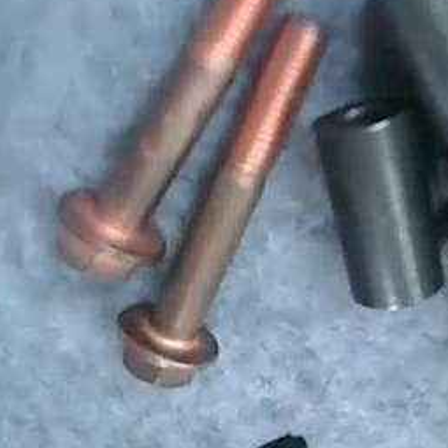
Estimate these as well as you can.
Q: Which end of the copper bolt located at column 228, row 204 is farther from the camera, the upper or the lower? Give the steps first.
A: Ends: lower column 144, row 380; upper column 313, row 22
Axis, upper to lower (right, down, forward): [-0.40, 0.84, 0.36]
Result: Lower
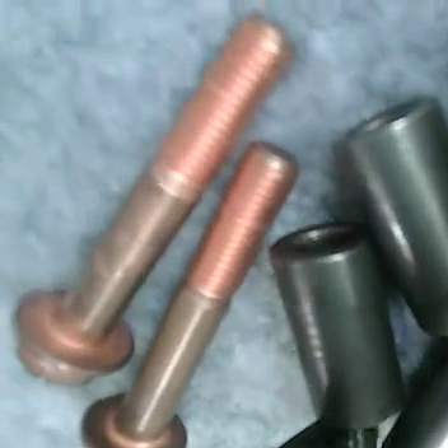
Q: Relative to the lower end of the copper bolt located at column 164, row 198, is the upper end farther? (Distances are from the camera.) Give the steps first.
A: Ends: upper column 272, row 24; lower column 50, row 380
Axis, lower to upper (right, down, forward): [0.49, -0.73, -0.47]
Result: No
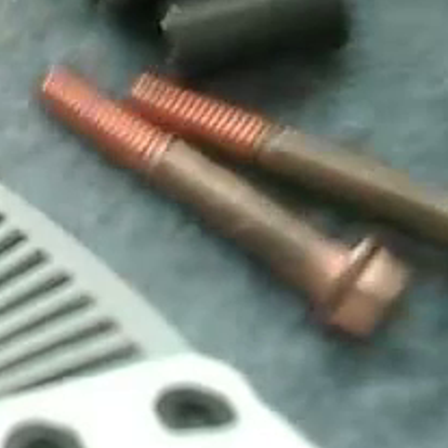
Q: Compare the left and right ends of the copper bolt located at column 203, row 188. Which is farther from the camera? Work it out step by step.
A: Ends: right column 388, row 314; left column 44, row 79
Axis, left to right (right, down, forward): [0.82, 0.56, -0.12]
Result: Left
